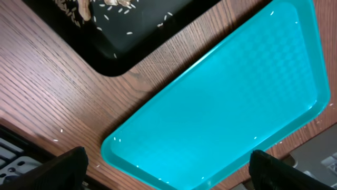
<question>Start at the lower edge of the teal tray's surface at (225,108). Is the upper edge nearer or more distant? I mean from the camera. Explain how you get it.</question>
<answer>Normal (right, down, forward): (0.22, 0.48, -0.85)
Result: nearer</answer>
